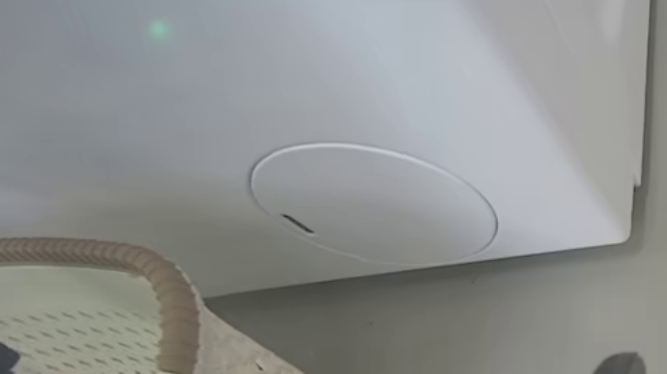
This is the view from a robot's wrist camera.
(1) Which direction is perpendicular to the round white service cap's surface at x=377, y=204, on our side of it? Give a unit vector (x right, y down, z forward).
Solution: x=-0.21, y=0.85, z=-0.49
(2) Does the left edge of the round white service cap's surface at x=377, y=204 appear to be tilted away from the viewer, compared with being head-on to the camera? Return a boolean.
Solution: True
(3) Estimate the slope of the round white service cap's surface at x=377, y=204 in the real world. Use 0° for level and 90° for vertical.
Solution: 90 degrees.
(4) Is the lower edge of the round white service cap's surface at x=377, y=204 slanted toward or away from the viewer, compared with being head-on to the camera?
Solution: Away.
